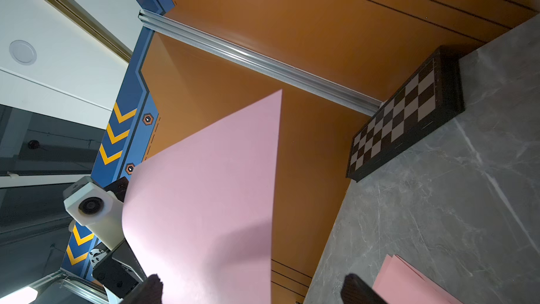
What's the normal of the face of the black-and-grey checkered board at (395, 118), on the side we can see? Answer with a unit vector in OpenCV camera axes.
x=-0.93, y=-0.37, z=0.01

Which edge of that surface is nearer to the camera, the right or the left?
The right edge.

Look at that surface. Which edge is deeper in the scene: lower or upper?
The upper edge.

